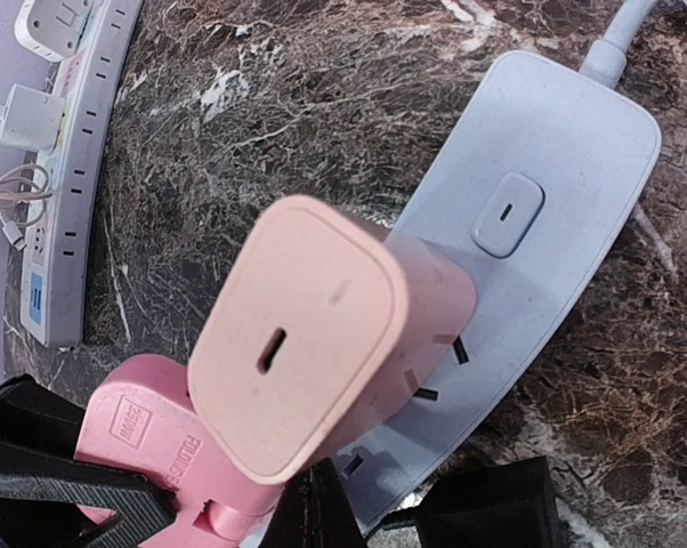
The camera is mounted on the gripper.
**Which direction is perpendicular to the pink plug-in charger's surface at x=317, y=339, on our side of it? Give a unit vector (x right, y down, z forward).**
x=-0.49, y=-0.05, z=-0.87

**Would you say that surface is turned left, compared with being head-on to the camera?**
yes

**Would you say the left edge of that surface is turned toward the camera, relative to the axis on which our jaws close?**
no

